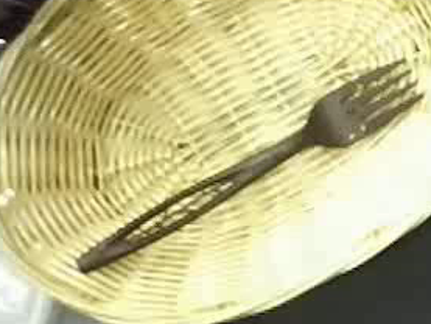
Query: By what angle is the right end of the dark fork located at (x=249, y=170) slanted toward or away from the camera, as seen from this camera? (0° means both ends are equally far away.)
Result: Away from the camera by 5 degrees.
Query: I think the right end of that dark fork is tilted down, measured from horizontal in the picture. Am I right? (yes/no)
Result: No.
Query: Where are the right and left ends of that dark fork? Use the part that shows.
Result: (x=413, y=78) and (x=77, y=266)
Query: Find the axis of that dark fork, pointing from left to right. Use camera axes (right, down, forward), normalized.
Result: x=0.87, y=-0.50, z=0.06
